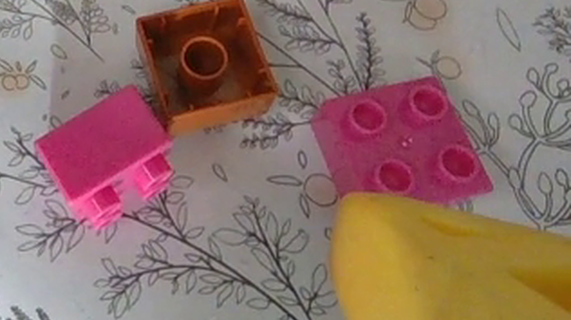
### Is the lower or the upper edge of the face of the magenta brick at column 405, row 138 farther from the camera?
Upper.

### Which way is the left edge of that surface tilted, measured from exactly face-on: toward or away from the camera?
Toward.

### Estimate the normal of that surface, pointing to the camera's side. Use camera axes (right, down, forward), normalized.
x=0.13, y=-0.24, z=-0.96

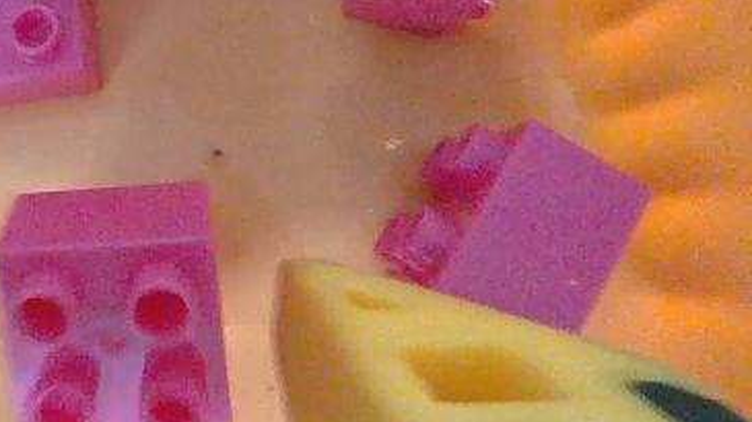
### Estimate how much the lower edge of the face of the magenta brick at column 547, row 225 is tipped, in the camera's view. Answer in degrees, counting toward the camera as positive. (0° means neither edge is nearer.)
5

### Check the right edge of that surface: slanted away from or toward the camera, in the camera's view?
Away.

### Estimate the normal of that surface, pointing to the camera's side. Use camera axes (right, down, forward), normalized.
x=0.17, y=-0.08, z=-0.98

